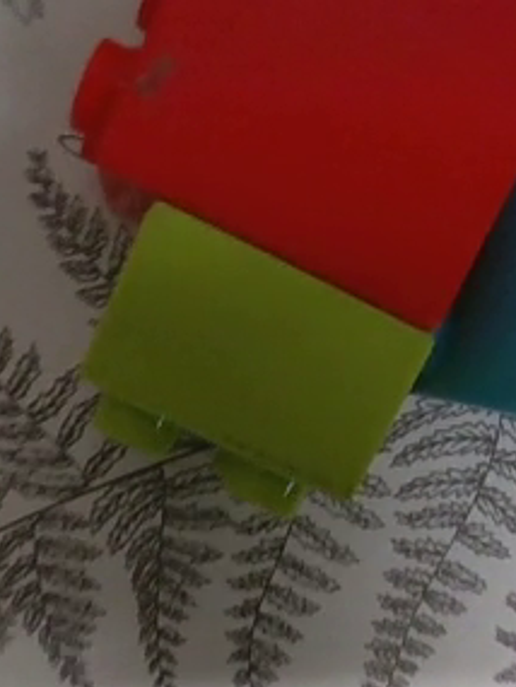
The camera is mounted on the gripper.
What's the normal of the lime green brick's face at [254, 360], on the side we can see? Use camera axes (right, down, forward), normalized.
x=0.11, y=0.00, z=-0.99
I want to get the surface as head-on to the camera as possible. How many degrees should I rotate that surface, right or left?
turn it 6 deg left
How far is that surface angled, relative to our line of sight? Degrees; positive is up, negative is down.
-1
